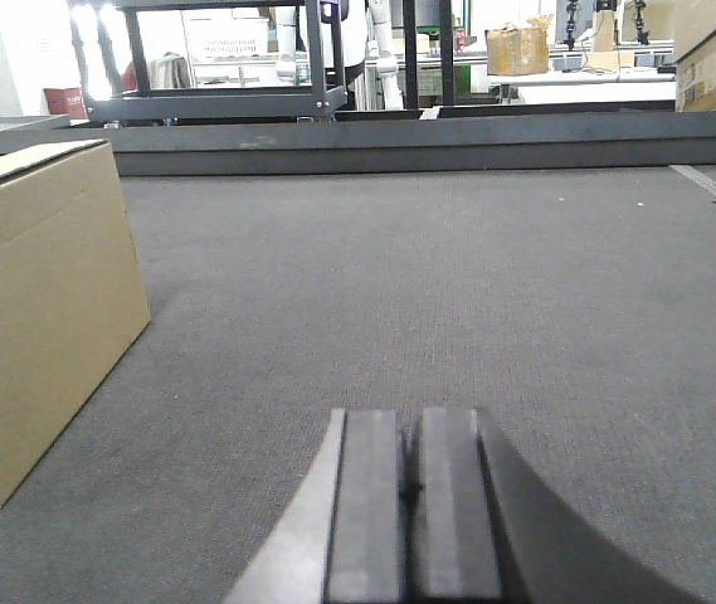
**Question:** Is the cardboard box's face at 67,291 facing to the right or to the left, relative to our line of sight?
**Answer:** to the right

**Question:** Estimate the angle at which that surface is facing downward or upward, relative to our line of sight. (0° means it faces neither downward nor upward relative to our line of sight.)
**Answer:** upward by 6 degrees

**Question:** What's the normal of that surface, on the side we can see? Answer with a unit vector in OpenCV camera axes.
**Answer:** x=0.99, y=-0.05, z=-0.10

